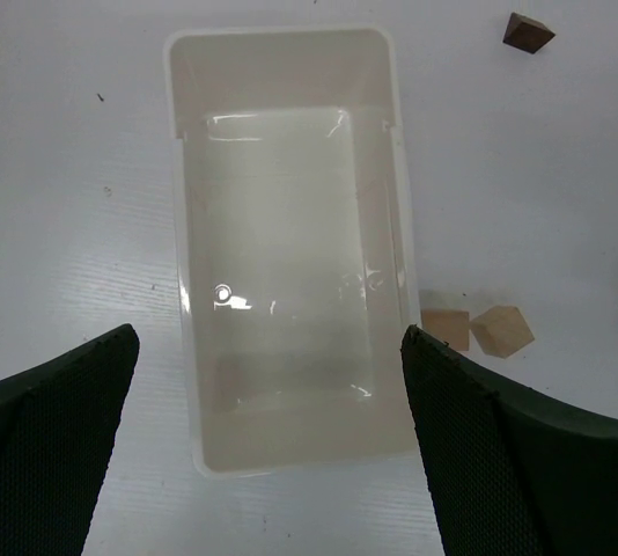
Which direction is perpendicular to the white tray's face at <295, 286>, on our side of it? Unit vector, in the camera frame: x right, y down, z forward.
[0.14, -0.05, -0.99]

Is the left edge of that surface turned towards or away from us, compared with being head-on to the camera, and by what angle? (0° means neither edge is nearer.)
Towards us by 6°

